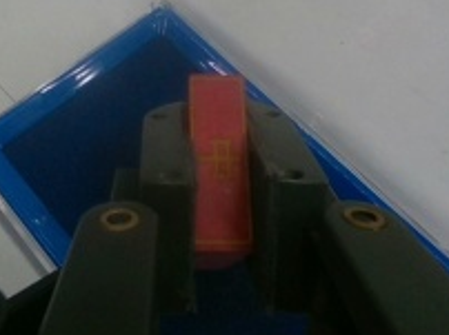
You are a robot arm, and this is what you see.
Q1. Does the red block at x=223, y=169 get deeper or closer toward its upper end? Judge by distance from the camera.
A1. deeper

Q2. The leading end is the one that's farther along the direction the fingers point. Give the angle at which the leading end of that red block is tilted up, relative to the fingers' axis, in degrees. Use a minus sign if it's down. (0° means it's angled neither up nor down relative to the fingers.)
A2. 51

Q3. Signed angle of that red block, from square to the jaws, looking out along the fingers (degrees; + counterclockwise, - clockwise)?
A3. 1

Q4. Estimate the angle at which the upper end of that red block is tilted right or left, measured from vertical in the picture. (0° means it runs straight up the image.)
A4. 3° left

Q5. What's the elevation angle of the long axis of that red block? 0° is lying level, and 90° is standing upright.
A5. 6°

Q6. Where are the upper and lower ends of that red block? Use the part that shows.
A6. x=217, y=75 and x=229, y=267

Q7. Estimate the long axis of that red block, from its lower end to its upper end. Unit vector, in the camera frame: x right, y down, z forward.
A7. [-0.05, -0.96, 0.27]

